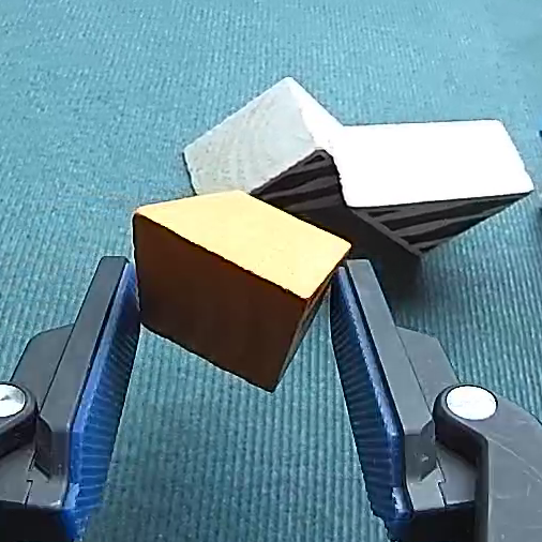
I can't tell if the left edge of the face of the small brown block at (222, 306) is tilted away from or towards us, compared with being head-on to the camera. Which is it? Away from us.
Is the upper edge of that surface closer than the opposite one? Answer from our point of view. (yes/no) Yes.
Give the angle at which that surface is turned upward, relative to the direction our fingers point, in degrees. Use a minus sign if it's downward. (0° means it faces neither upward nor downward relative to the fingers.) -19
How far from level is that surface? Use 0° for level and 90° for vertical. 85 degrees.
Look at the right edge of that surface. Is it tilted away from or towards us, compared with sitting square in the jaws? Towards us.
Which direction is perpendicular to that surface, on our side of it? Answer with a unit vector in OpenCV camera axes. [-0.41, 0.67, -0.62]
